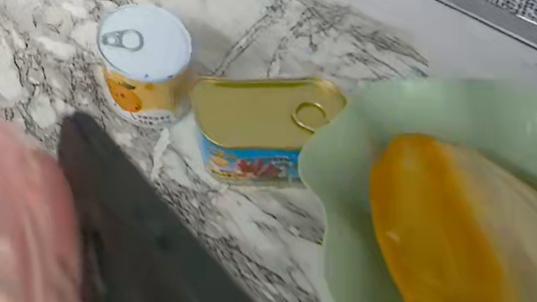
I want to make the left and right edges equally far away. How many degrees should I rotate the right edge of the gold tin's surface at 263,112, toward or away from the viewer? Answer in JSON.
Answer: {"turn": "toward", "degrees": 6}
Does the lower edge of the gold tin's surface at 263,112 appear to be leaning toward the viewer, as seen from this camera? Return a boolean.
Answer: true
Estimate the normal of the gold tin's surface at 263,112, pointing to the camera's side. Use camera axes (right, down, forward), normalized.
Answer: x=0.09, y=-0.55, z=-0.83
